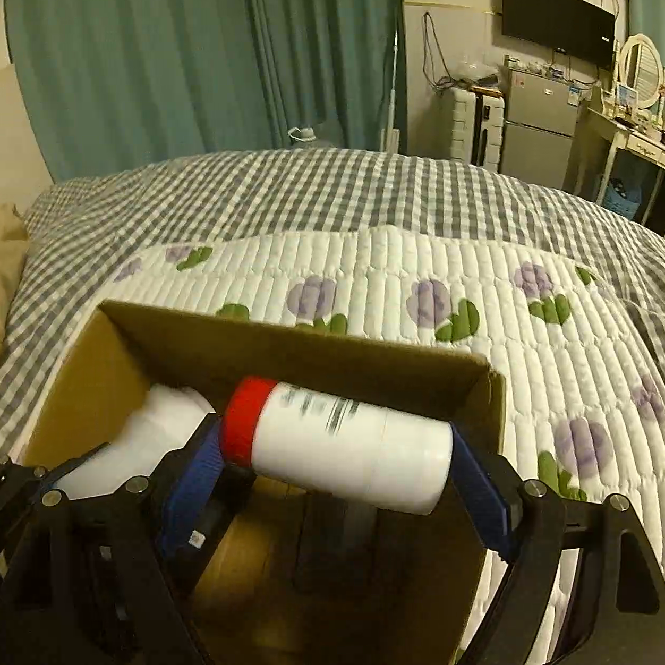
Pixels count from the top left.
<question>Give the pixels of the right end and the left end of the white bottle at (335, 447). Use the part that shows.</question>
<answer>(448, 473) and (225, 412)</answer>
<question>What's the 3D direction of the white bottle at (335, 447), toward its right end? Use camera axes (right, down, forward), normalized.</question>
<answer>[0.96, 0.23, -0.16]</answer>
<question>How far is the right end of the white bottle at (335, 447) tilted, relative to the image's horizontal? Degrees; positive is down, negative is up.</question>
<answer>15</answer>
